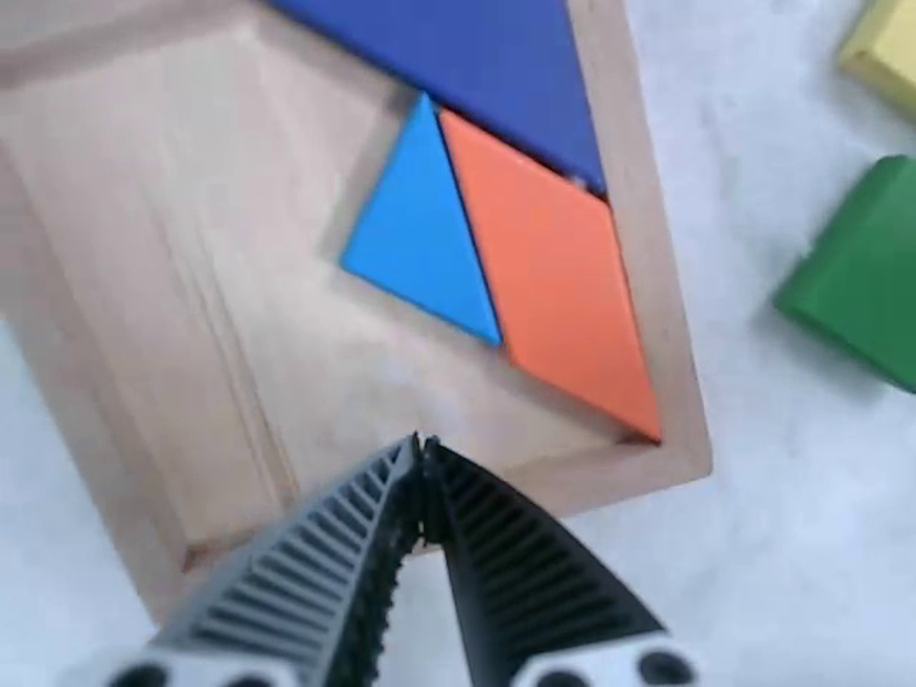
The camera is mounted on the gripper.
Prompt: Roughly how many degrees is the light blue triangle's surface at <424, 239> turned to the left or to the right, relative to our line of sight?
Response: Left by 3°.

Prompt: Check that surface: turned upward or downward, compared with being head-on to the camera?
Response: Down.

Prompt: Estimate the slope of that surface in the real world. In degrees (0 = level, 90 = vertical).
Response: 2°.

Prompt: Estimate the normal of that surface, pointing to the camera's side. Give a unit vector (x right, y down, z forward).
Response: x=0.00, y=0.34, z=-0.94

